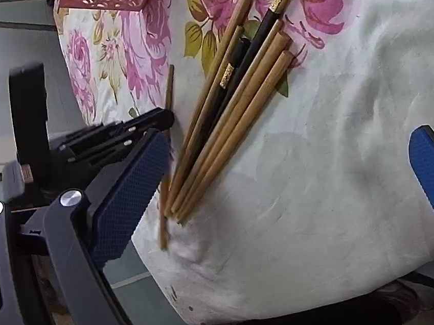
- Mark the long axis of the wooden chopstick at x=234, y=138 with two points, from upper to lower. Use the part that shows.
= x=290, y=52 and x=179, y=223
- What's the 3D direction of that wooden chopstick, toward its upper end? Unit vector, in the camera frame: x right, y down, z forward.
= x=0.36, y=-0.56, z=-0.75
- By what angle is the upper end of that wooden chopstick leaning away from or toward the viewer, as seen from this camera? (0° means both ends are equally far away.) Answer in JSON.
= {"direction": "toward", "degrees": 49}
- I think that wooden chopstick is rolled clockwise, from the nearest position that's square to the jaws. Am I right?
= Yes
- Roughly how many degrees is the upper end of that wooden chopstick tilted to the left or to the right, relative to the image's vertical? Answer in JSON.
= {"direction": "right", "degrees": 33}
